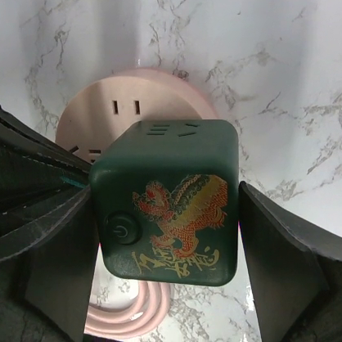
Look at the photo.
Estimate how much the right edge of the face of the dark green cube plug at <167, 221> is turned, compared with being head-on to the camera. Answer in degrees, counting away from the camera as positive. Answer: -12
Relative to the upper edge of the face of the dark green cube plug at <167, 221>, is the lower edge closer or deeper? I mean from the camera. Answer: Deeper.
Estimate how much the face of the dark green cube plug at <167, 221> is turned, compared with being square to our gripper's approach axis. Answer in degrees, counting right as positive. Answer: -11
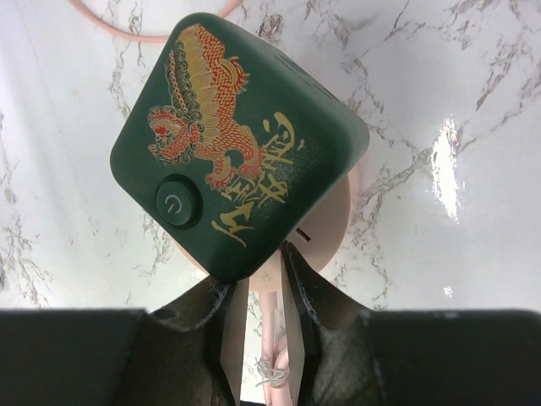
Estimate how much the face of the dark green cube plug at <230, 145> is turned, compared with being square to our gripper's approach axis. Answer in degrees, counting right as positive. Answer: -24
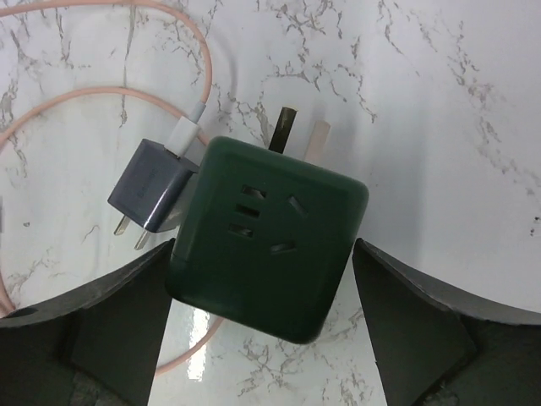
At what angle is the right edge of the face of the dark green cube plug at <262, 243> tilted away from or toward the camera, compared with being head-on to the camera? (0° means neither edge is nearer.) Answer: 6 degrees toward.
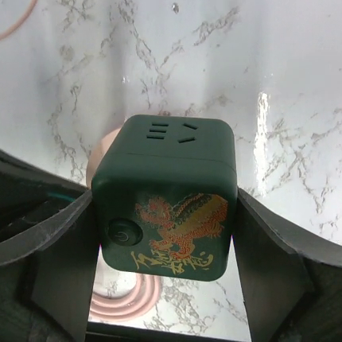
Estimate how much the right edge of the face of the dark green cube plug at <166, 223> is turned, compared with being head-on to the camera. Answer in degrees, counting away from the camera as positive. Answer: -11
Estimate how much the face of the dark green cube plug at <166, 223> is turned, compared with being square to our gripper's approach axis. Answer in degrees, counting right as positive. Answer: -9
